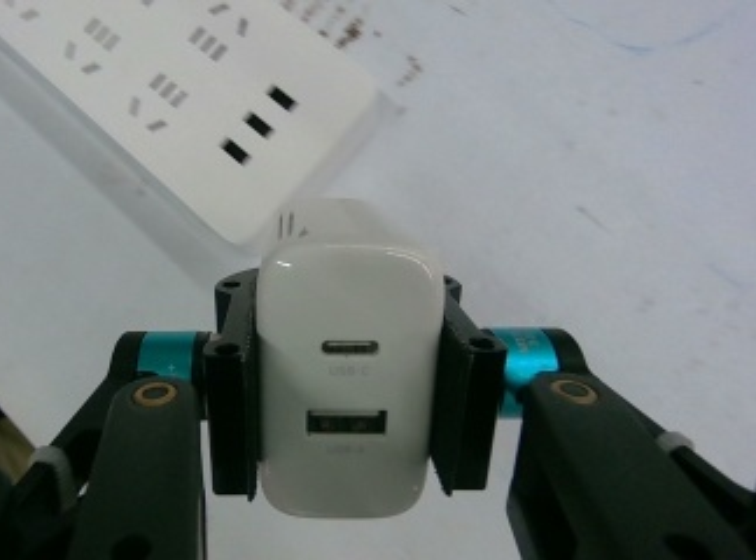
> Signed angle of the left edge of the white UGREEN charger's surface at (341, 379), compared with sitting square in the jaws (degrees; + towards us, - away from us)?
-1
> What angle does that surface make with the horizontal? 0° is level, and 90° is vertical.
23 degrees
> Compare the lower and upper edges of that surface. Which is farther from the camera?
The lower edge
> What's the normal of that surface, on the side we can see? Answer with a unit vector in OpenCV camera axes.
[0.17, 0.27, -0.95]
